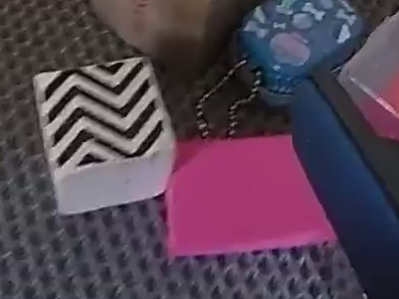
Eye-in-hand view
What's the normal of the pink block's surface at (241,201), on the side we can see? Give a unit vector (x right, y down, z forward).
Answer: (0.04, -0.38, -0.92)
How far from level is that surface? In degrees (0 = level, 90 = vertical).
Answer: 5°
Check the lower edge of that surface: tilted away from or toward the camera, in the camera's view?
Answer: toward
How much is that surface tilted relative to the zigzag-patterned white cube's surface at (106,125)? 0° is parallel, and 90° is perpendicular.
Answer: 8°
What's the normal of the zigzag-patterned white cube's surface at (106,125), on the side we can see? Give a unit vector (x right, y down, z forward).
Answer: (0.02, -0.51, -0.86)
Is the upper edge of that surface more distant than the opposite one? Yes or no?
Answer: yes
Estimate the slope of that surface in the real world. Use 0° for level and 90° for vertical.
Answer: 8°
